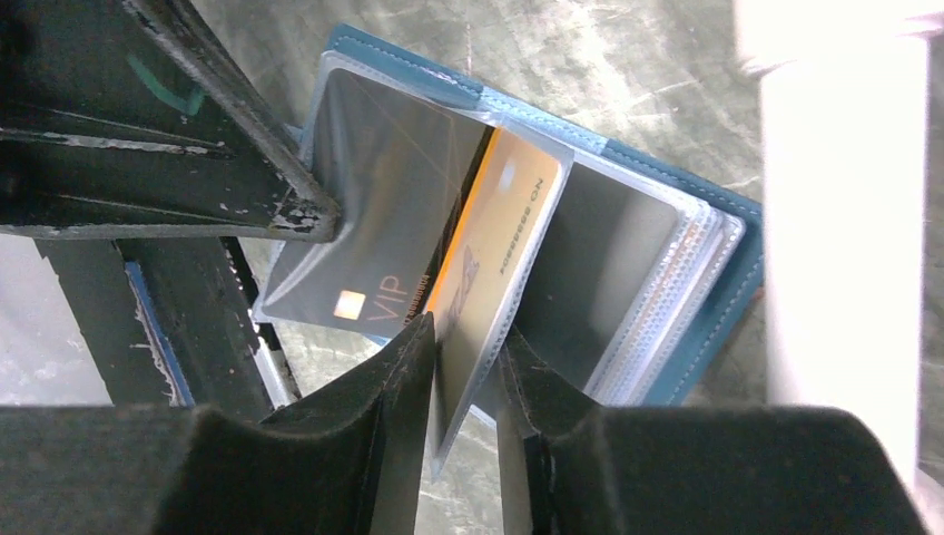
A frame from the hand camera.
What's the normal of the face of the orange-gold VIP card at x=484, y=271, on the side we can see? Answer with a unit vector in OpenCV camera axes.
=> x=-0.91, y=-0.22, z=-0.35
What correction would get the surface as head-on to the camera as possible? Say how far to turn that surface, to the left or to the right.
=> Turn it right by 67°.
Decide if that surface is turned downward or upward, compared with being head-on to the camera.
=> Up.
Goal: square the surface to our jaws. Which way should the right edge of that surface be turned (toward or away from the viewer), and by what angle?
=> Turn it away from the viewer by 64°.
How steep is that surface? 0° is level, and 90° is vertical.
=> 53°.
